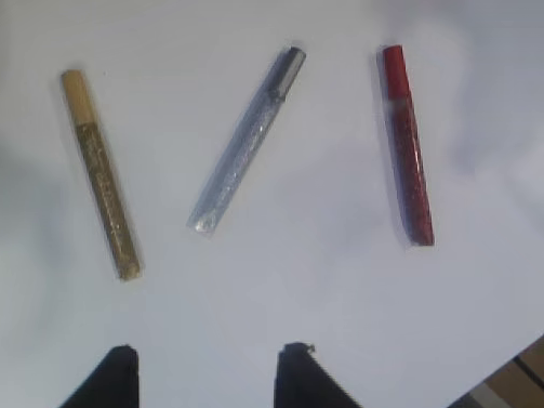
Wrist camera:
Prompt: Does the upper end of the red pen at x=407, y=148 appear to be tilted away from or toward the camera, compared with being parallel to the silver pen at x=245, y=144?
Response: Toward the camera

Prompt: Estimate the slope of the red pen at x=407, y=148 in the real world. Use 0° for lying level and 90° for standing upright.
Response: 0 degrees

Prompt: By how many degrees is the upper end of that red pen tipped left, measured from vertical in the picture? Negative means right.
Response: 8

